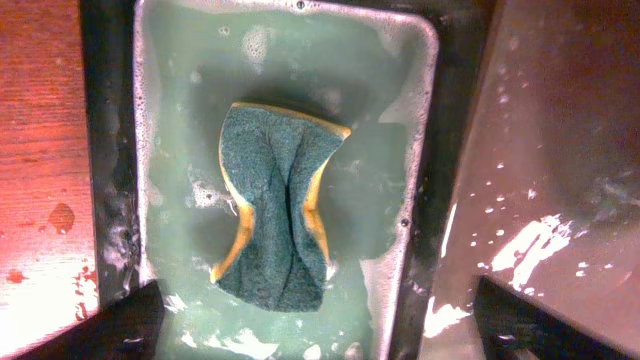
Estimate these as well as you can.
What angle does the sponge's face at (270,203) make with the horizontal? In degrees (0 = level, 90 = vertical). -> 2 degrees
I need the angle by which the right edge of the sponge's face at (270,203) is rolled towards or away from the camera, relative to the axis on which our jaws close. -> 6 degrees away from the camera
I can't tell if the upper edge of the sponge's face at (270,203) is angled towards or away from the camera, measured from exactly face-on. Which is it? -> towards the camera
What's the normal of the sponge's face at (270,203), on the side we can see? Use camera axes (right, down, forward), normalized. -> [0.10, 0.18, -0.98]
